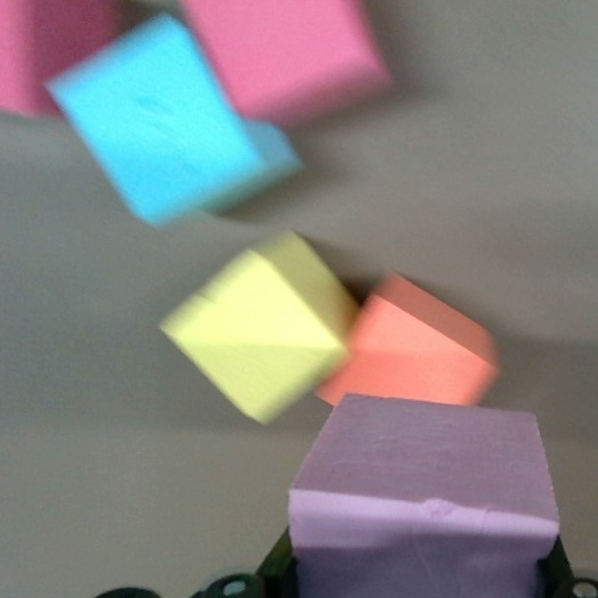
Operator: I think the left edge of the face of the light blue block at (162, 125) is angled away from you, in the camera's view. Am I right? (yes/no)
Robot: yes
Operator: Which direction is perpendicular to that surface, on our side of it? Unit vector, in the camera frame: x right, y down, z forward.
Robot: [-0.26, 0.25, -0.93]
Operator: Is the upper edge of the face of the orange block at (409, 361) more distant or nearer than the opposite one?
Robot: nearer
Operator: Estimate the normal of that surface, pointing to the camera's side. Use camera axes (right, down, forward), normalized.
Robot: [-0.26, 0.25, -0.93]
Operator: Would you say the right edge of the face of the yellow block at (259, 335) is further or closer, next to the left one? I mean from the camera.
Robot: closer
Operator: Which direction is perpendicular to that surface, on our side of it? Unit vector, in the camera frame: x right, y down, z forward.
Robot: [-0.27, 0.24, -0.93]
